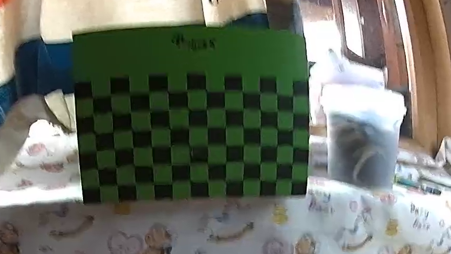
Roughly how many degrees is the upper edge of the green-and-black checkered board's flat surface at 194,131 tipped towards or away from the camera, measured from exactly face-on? 2 degrees towards the camera
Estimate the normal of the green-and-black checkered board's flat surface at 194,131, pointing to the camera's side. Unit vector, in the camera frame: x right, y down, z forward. [0.22, 0.01, -0.98]
